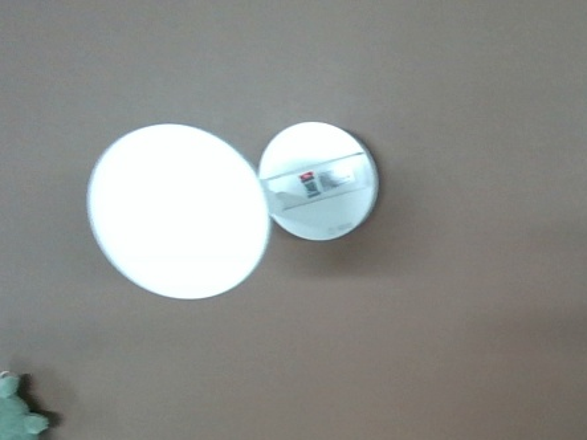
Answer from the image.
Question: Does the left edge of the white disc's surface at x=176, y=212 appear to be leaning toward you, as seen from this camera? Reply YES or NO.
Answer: NO

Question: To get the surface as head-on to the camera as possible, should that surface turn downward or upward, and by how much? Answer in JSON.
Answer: {"turn": "up", "degrees": 6}

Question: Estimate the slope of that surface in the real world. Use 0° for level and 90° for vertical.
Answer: 8°

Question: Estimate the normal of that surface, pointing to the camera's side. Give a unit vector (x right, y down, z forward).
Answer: [-0.15, 0.10, -0.98]

